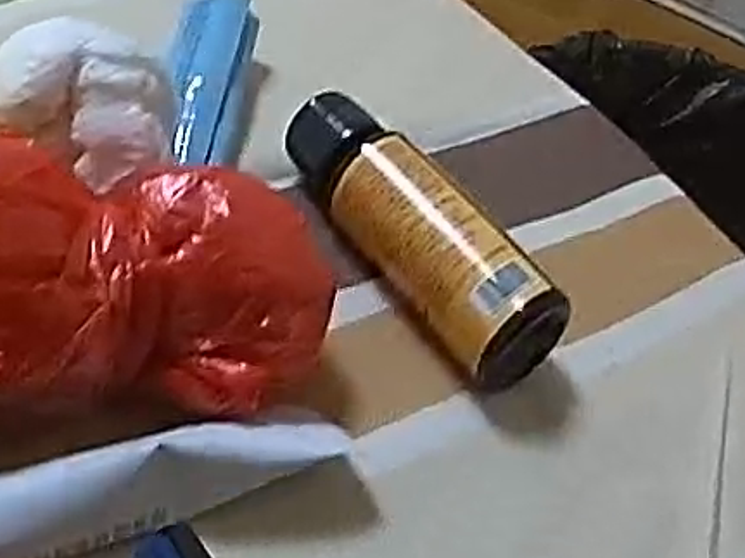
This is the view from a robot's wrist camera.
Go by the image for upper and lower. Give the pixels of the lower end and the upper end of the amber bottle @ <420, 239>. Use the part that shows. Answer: <533, 373> and <299, 111>
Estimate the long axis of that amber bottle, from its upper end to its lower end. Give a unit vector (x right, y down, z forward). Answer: (0.58, 0.66, -0.48)
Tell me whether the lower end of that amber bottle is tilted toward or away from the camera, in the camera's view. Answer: Toward.
